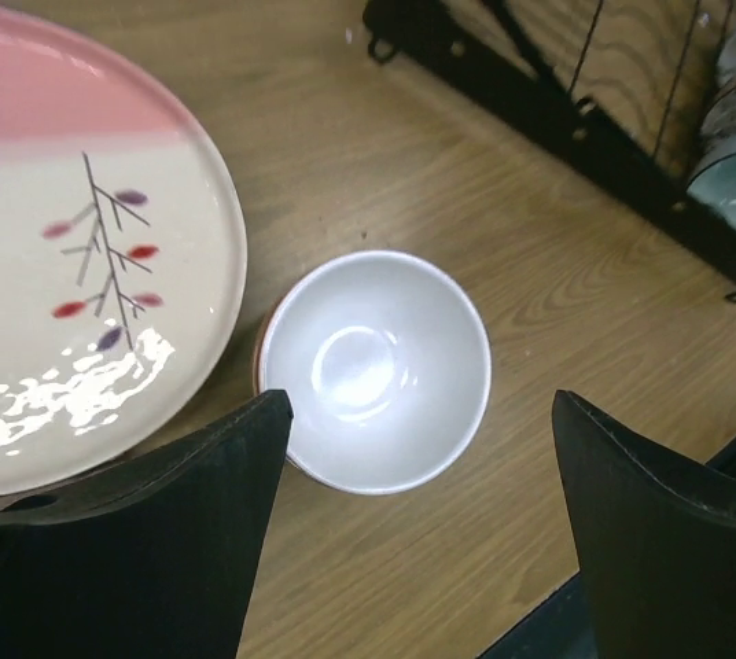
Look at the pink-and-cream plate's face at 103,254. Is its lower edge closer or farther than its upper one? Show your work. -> Normal (right, down, forward): [0.26, -0.13, -0.96]
Result: closer
